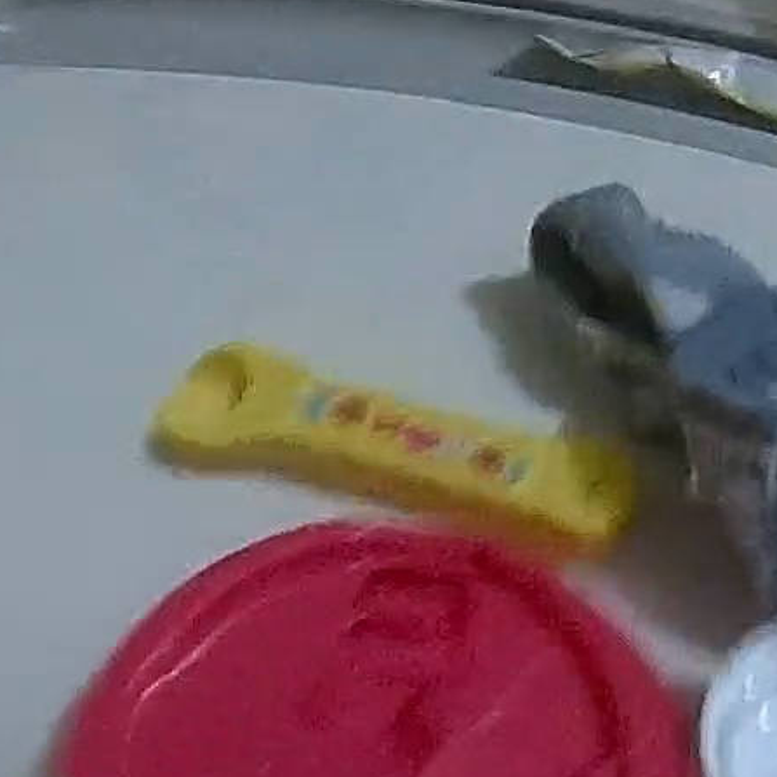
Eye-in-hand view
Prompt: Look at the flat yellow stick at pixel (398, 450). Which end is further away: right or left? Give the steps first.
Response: Ends: left (157, 386); right (636, 521)
Axis, right to left (right, down, forward): (-0.89, -0.23, 0.38)
Result: left

